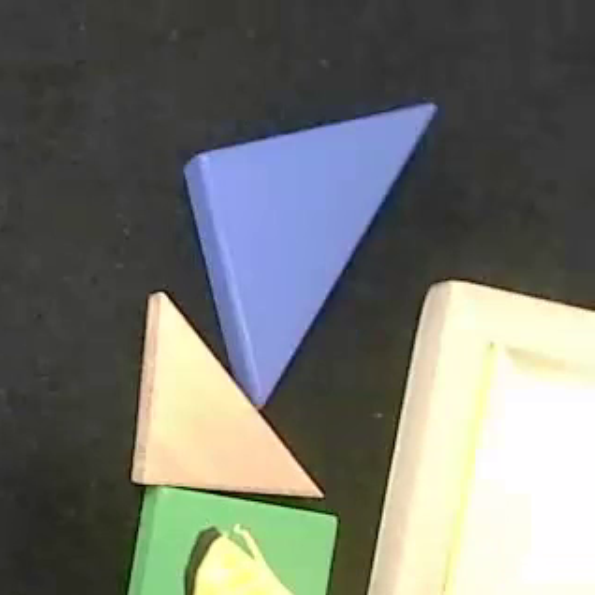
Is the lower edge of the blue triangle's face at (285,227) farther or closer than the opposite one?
closer
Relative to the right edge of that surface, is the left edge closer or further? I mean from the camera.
closer
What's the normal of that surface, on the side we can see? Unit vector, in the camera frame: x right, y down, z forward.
(0.42, -0.11, -0.90)
